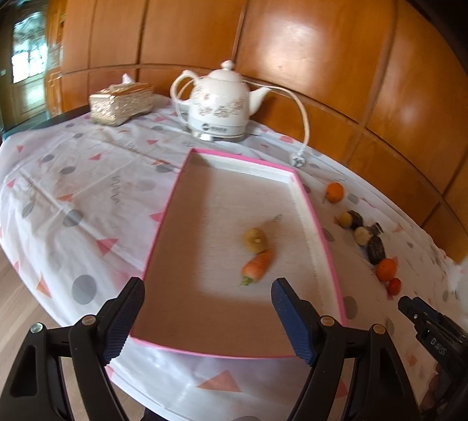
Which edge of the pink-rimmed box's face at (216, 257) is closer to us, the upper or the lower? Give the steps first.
Normal (right, down, forward): x=0.25, y=-0.73, z=-0.64
Result: Lower.

